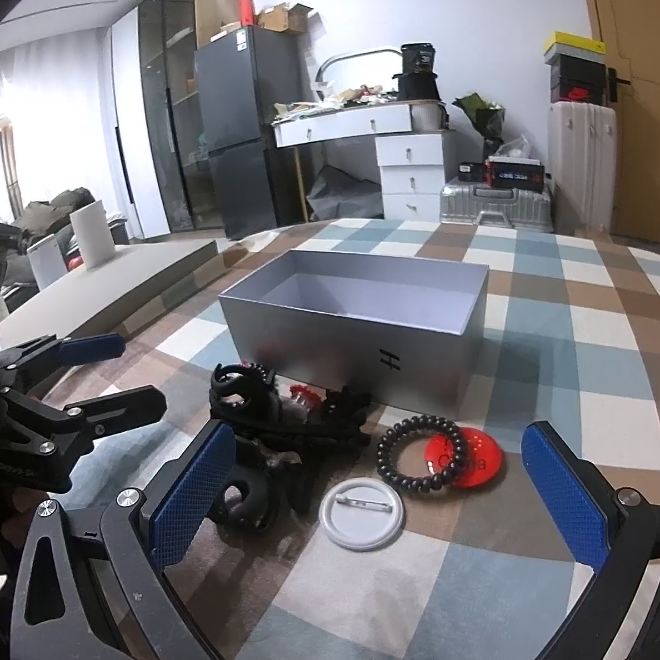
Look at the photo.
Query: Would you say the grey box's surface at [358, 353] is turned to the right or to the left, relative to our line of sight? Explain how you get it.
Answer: Normal (right, down, forward): [-0.51, 0.52, -0.69]
Result: Left.
